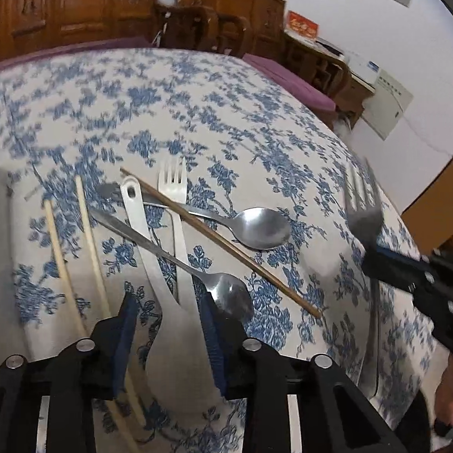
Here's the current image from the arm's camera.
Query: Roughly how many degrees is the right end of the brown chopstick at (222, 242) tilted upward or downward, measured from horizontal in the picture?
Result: 36° down
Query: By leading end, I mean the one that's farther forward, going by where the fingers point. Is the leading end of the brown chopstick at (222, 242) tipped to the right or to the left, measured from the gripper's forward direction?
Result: left
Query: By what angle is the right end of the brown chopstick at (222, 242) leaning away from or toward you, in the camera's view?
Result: 1° toward
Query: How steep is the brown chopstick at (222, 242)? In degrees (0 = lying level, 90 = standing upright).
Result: 1°
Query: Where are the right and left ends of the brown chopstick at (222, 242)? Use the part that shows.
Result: (320, 318) and (119, 169)
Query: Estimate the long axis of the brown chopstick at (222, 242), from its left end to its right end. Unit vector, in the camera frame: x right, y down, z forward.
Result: [0.81, 0.58, -0.03]
